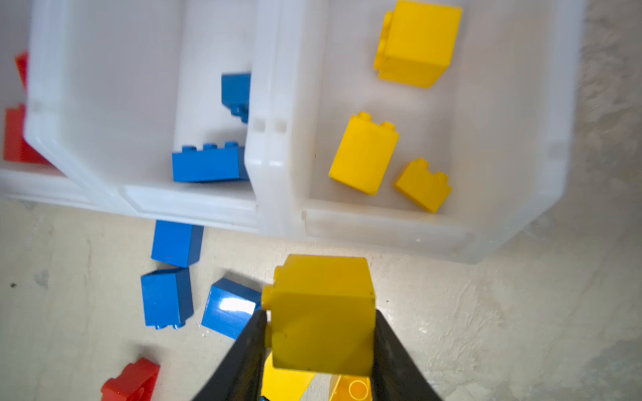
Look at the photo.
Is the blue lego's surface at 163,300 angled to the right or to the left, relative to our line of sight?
to the left
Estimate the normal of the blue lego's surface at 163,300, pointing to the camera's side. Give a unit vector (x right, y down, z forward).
(-0.09, 0.02, -1.00)
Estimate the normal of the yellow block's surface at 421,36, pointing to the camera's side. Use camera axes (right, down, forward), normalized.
(-0.10, 0.05, -0.99)
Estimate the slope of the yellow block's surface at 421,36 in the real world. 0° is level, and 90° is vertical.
1°
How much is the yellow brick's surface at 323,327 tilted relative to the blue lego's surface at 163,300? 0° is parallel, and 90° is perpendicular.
7°
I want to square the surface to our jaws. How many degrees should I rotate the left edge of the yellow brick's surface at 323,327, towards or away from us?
turn it 6° towards us
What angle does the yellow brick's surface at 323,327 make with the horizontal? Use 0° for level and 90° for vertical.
5°
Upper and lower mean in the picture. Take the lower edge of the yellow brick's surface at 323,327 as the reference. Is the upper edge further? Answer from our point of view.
no
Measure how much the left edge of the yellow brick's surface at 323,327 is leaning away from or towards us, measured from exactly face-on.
5° away from us
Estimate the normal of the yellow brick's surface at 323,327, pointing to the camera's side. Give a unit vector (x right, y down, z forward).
(-0.08, 0.14, -0.99)
